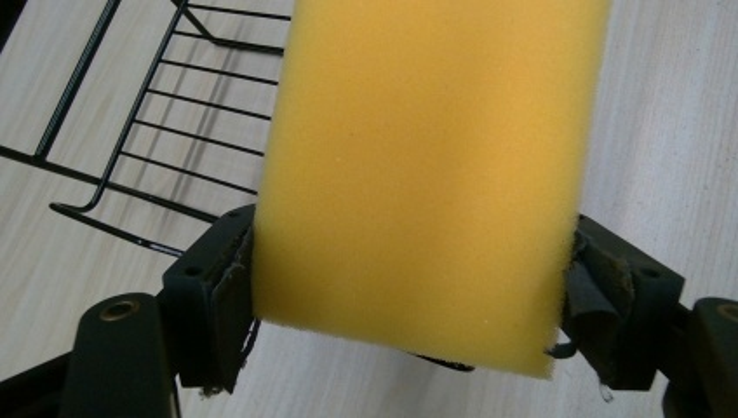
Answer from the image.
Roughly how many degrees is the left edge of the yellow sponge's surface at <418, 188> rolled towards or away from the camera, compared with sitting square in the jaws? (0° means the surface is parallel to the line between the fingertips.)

7 degrees away from the camera.

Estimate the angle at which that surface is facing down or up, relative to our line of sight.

3 degrees up.

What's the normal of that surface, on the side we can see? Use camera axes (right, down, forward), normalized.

[-0.13, -0.01, -0.99]

